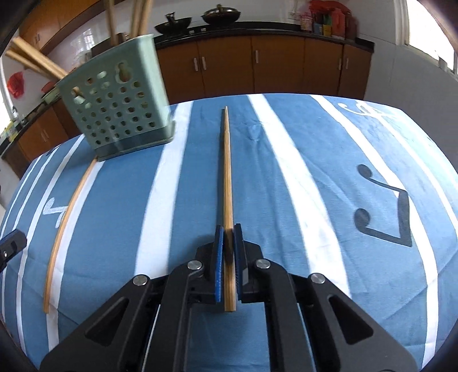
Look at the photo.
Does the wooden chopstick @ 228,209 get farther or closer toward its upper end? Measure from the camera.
farther

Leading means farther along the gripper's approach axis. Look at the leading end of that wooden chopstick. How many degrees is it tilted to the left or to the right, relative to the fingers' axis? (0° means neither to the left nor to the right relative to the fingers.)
to the left by 1 degree

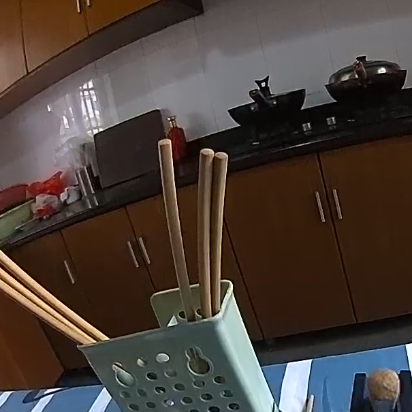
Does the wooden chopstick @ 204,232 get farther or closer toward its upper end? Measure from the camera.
closer

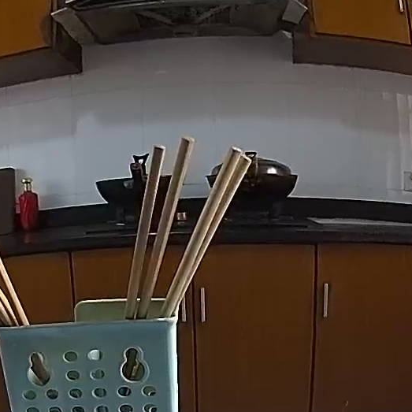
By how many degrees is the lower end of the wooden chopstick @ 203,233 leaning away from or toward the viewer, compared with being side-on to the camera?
away from the viewer by 13 degrees

